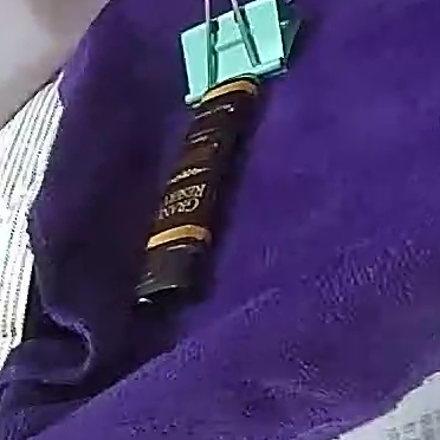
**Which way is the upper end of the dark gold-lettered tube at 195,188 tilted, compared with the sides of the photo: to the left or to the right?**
To the right.

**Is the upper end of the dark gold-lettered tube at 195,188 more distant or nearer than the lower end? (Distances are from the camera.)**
More distant.

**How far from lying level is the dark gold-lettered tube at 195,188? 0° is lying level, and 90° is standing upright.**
3 deg.

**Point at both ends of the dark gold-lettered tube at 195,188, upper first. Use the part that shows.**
239,72 and 161,308

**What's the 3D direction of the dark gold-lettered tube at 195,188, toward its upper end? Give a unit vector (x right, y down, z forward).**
[0.22, -0.79, 0.57]

